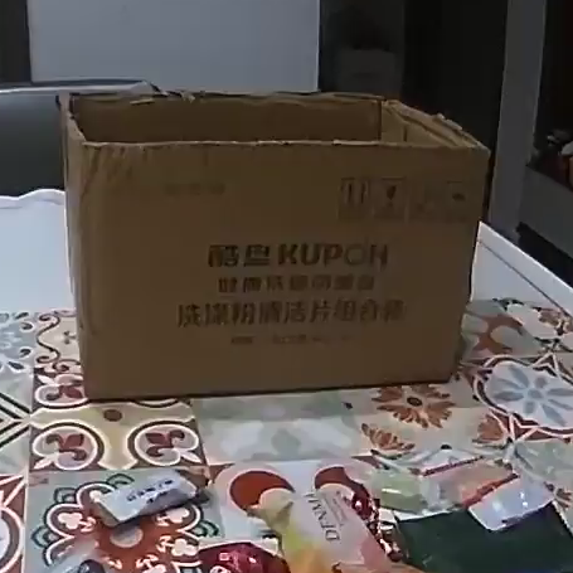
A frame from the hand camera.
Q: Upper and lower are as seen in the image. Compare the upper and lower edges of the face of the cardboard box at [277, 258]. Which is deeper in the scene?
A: The lower edge.
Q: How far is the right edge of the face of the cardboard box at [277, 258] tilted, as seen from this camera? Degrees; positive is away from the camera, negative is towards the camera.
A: 17
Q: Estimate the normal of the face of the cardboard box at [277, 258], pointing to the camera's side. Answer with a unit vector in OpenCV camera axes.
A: (0.27, 0.43, -0.86)
